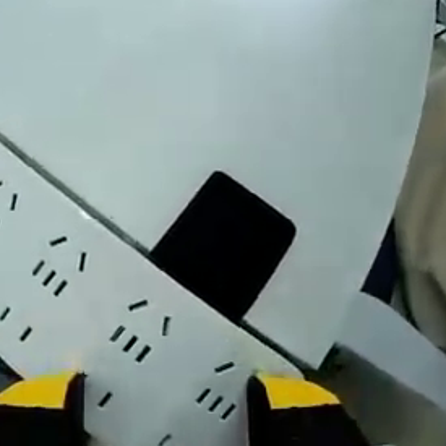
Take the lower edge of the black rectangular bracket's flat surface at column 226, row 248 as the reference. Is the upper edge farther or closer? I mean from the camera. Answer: Farther.
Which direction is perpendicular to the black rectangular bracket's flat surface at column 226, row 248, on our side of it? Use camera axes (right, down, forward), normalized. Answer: [0.21, -0.29, -0.93]
